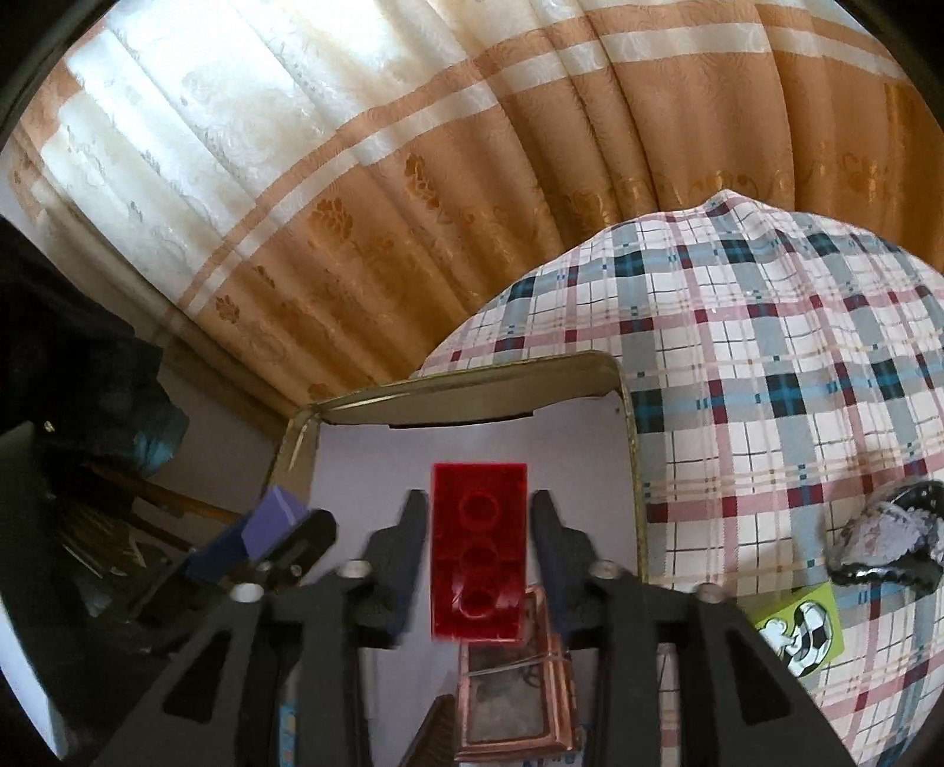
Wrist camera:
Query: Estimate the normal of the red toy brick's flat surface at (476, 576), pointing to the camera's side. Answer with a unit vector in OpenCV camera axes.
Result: (-0.06, -0.23, -0.97)
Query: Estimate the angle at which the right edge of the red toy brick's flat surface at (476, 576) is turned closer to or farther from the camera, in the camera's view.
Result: 3 degrees closer
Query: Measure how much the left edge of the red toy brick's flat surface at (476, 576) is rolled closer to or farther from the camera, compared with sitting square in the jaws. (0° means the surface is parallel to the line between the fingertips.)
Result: 3 degrees farther
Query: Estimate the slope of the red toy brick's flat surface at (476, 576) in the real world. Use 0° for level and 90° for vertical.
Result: 32 degrees
